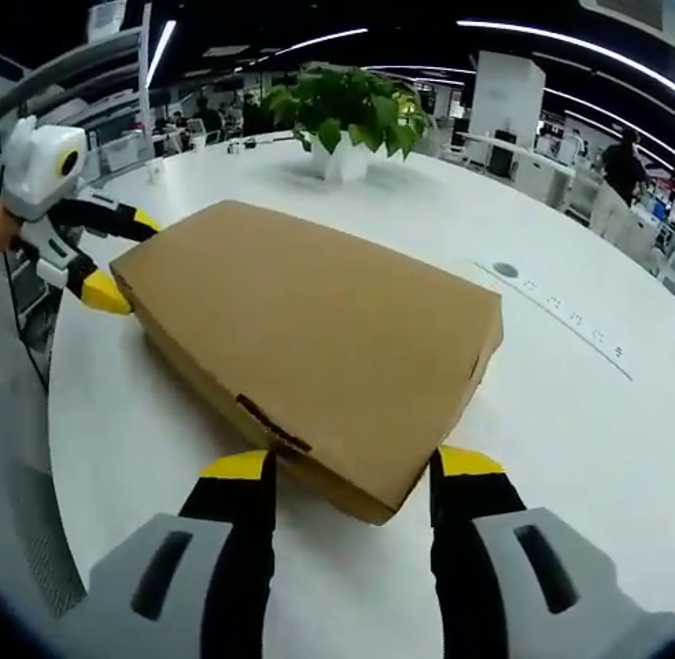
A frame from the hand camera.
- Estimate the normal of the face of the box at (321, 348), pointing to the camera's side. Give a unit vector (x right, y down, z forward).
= x=-0.01, y=-0.70, z=-0.72
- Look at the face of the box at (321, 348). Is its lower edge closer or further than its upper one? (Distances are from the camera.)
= closer
